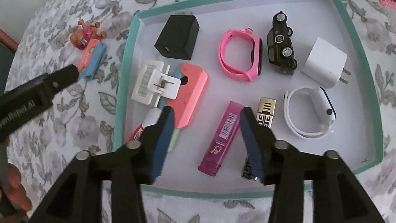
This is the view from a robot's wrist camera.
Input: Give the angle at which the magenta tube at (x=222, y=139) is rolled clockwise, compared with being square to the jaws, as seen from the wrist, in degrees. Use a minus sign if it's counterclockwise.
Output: 27
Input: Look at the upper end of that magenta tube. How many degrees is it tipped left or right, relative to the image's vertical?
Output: 24° right
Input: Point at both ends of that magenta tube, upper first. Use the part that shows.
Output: (x=238, y=102) and (x=206, y=174)
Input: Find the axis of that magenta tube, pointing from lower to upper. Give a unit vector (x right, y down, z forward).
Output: (0.40, -0.91, 0.04)
